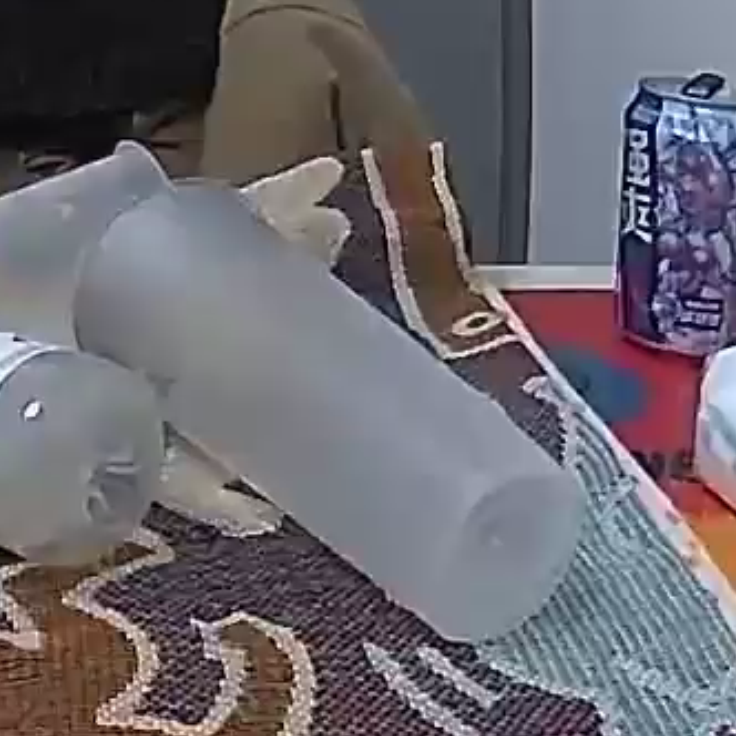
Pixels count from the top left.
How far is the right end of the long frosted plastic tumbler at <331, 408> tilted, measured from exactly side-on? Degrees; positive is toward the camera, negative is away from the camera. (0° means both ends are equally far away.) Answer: 41
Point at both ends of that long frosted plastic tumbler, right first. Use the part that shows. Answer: <539, 607> and <112, 220>
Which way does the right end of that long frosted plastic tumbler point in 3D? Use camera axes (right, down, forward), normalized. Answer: (0.60, 0.49, -0.63)
